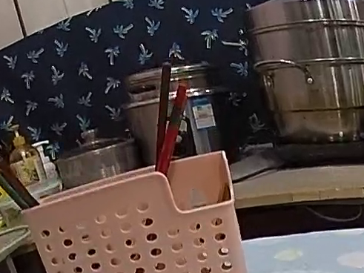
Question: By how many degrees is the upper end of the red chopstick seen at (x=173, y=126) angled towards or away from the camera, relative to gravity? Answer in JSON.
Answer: {"direction": "towards", "degrees": 3}

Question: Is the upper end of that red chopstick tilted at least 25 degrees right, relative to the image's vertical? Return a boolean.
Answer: false

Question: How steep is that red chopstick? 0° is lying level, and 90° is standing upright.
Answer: 63 degrees

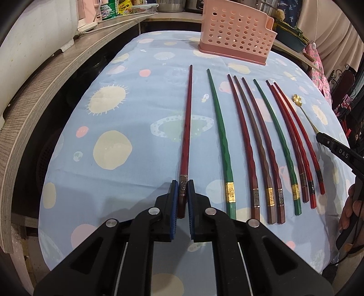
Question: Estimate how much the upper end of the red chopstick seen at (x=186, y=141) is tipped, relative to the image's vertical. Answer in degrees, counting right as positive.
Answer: 4

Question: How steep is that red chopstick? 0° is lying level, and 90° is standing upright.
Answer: 1 degree

